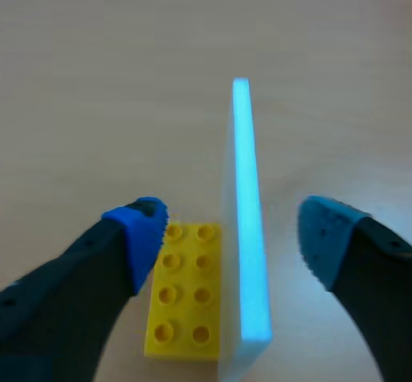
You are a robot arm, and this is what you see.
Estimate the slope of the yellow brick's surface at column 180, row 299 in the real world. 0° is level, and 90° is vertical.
3 degrees
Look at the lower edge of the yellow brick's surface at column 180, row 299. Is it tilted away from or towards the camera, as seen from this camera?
towards
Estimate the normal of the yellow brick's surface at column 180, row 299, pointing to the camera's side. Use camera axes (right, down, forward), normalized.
[-0.01, -0.54, -0.84]
